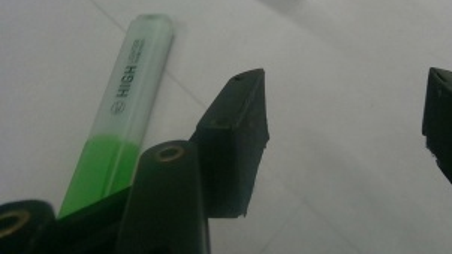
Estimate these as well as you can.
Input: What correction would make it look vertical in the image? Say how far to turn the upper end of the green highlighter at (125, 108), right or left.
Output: Turn it left by 19°
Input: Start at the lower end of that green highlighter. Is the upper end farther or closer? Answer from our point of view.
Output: Farther
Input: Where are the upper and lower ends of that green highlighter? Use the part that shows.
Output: (158, 13) and (86, 218)
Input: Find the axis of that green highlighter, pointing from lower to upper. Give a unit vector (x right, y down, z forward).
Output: (0.14, -0.92, 0.36)
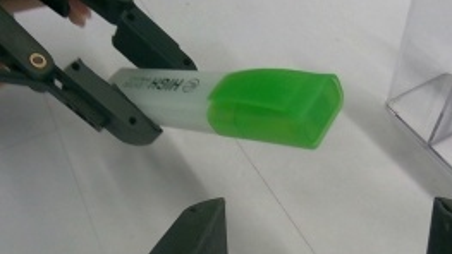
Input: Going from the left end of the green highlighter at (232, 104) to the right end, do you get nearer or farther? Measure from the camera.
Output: Nearer
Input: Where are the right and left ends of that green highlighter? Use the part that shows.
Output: (340, 116) and (112, 91)
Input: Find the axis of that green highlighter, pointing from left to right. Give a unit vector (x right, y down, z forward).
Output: (0.69, 0.10, -0.72)
